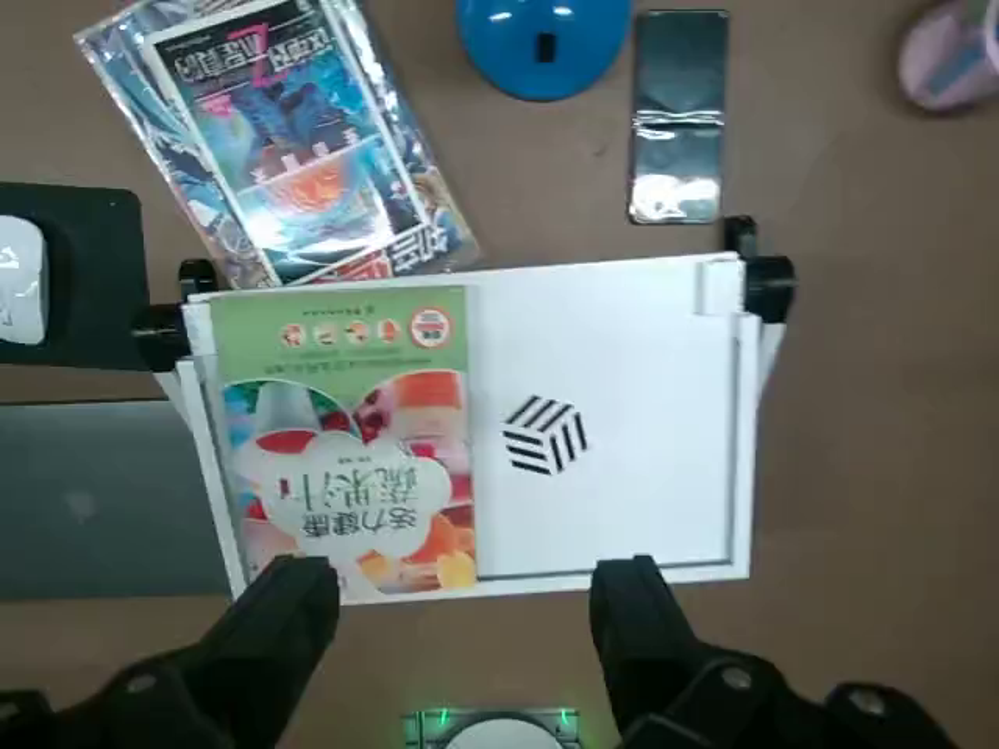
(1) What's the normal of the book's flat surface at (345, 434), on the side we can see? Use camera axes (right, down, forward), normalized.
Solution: x=0.02, y=0.28, z=-0.96
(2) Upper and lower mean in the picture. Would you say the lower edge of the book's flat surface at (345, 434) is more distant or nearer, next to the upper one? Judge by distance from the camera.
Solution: More distant
